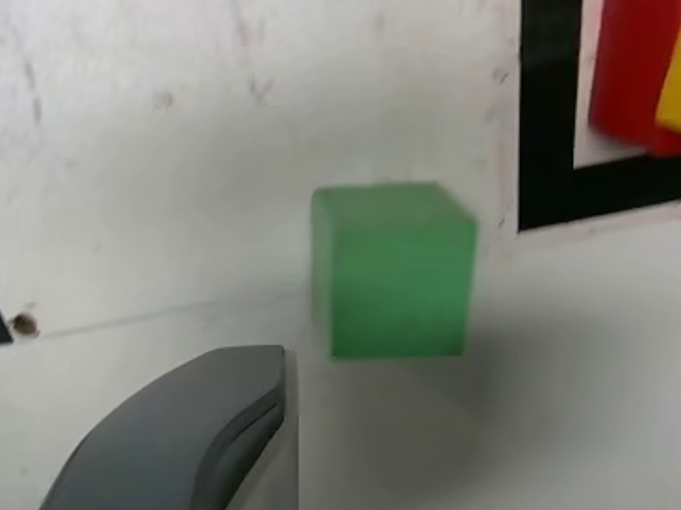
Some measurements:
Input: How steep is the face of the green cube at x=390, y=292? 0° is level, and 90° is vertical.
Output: 3 deg
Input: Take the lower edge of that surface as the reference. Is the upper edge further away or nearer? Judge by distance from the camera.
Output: nearer
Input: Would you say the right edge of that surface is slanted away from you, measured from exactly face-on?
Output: yes
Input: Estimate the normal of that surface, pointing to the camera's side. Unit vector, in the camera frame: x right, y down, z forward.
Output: (0.14, 0.33, -0.93)
